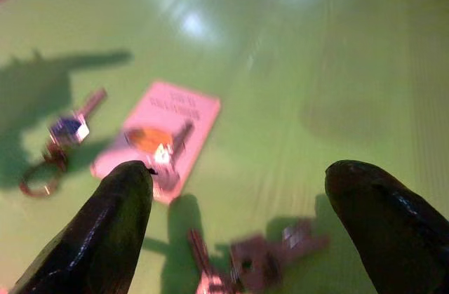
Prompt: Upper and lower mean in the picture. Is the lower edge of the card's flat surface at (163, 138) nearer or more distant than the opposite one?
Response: Nearer

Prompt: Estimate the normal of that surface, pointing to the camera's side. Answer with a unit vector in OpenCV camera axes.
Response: [0.04, -0.59, -0.80]

